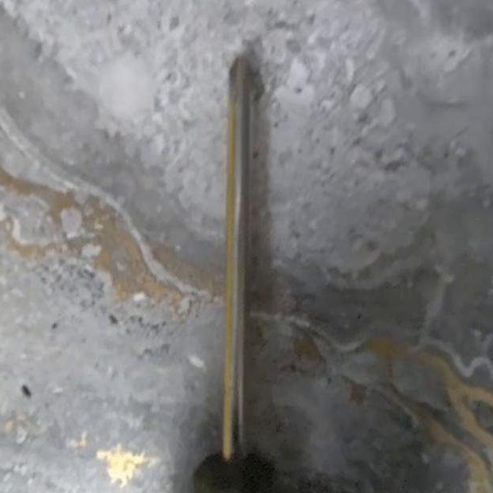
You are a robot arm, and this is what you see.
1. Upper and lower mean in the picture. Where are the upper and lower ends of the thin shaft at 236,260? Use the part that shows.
241,54 and 231,459
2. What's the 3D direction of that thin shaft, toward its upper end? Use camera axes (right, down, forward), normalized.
x=0.03, y=-1.00, z=0.00
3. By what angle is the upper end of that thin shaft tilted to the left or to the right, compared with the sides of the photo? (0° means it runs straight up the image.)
1 degree right.
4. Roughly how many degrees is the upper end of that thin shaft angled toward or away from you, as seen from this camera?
2 degrees toward.
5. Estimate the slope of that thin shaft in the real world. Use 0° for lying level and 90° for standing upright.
1 degree.
